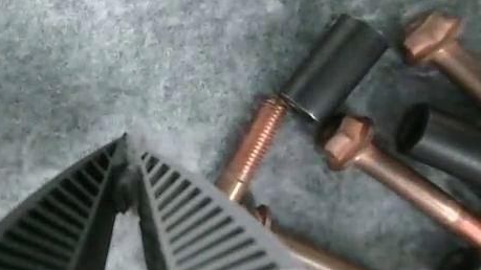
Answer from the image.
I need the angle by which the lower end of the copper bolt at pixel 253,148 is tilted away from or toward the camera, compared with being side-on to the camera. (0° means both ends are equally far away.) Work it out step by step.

Ends: lower 226,196; upper 279,100
Axis, upper to lower (right, down, forward): (-0.48, 0.88, -0.06)
Result: 3° toward the camera

